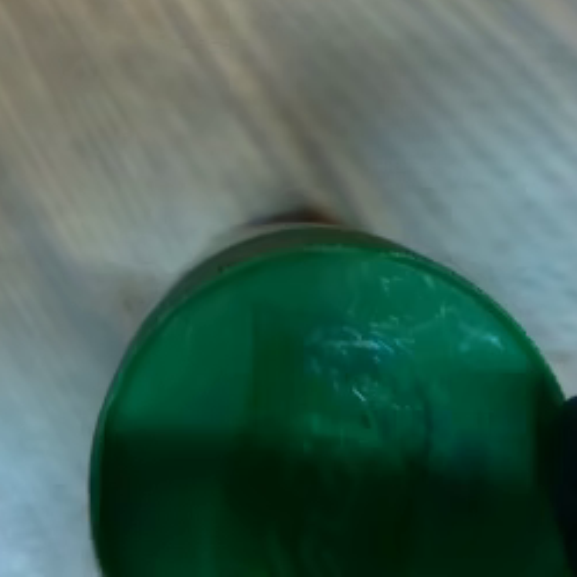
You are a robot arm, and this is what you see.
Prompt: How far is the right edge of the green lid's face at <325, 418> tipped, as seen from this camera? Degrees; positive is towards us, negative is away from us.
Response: -6

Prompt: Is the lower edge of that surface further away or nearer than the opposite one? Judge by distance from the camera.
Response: Further away.

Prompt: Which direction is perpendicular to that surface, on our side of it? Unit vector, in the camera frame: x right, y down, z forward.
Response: (0.06, 0.12, -0.99)

